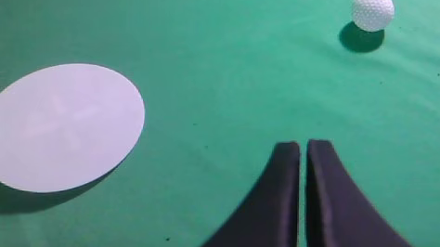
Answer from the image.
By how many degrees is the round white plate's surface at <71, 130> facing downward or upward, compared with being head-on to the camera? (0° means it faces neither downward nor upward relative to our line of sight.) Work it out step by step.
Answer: Normal (right, down, forward): [-0.02, -0.55, -0.84]
Result: 34° up
